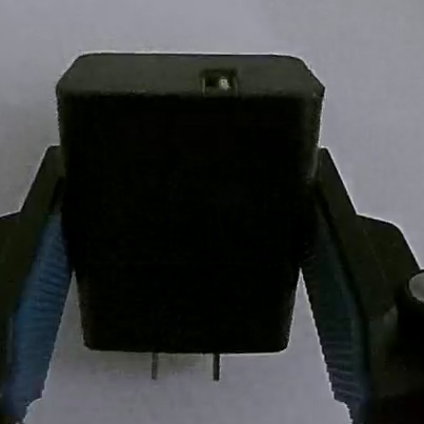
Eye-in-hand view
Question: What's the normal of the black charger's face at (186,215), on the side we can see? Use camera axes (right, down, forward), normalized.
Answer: x=0.00, y=0.47, z=-0.88

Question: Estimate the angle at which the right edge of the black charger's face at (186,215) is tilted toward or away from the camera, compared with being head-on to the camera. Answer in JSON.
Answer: {"direction": "toward", "degrees": 2}

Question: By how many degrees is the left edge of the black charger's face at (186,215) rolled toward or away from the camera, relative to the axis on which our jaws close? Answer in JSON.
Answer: {"direction": "away", "degrees": 3}

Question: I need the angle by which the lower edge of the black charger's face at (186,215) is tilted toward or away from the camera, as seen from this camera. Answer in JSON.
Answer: {"direction": "away", "degrees": 28}

